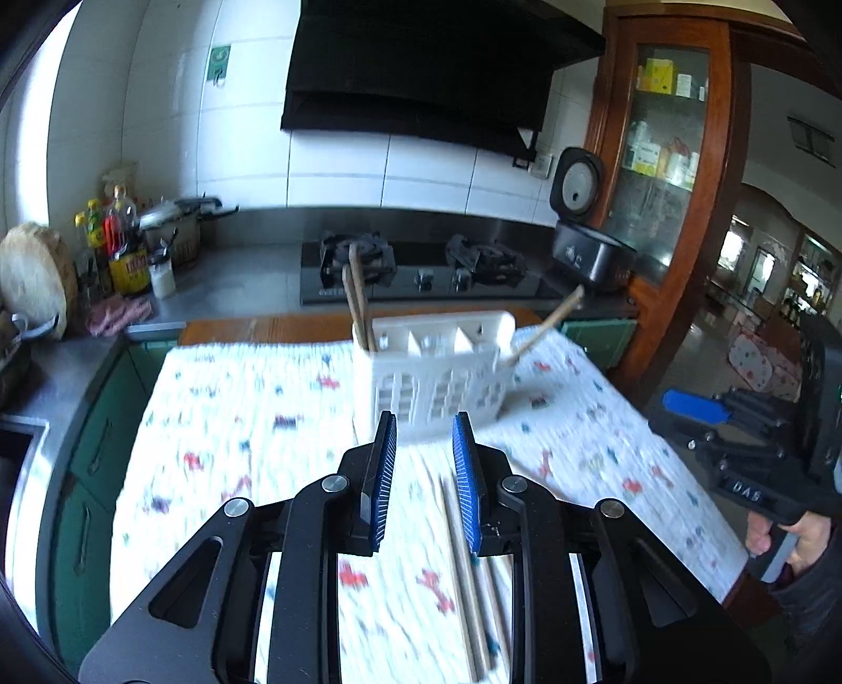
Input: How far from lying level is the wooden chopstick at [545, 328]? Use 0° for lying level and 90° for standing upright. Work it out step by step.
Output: Ends: right [585, 289]; left [505, 365]
Axis, left to right (right, down, forward): (0.35, -0.53, -0.77)
Up: (0.13, -0.83, -0.54)
Result: 64°
